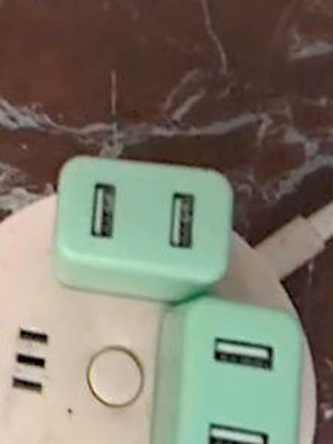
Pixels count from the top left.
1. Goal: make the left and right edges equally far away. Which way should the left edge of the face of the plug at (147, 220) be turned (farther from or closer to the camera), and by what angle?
turn it farther from the camera by 5 deg
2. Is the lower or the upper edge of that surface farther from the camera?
upper
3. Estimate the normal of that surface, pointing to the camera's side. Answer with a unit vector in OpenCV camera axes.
x=0.10, y=-0.19, z=-0.98
